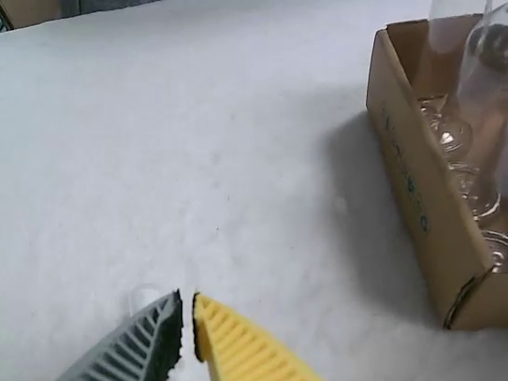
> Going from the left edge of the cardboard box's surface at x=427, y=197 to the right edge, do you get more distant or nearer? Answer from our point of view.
Nearer
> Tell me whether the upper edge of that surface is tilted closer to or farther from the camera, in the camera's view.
Closer
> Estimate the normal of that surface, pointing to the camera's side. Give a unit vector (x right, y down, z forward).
[-1.00, 0.09, 0.00]
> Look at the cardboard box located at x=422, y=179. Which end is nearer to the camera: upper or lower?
Lower
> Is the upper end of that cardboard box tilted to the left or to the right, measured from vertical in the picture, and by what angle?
Left by 19°
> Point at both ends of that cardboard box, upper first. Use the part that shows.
x=372, y=33 and x=474, y=331
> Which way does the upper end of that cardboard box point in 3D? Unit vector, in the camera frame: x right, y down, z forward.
[-0.05, -0.78, 0.62]
